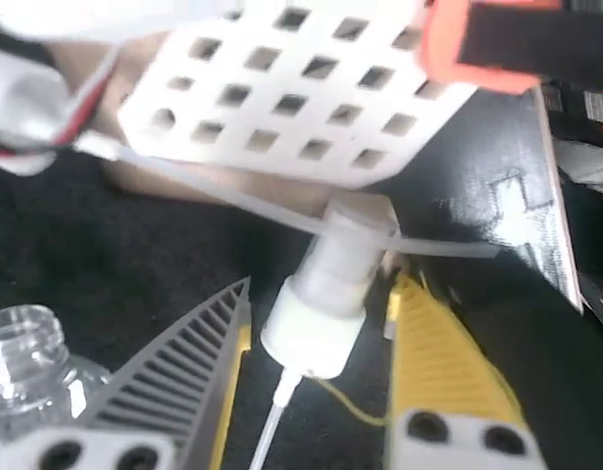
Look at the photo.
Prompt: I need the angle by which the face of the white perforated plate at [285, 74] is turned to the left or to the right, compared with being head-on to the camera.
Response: Left by 4 degrees.

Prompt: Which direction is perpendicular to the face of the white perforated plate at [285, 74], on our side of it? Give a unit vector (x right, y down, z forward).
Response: (-0.03, 0.43, -0.90)

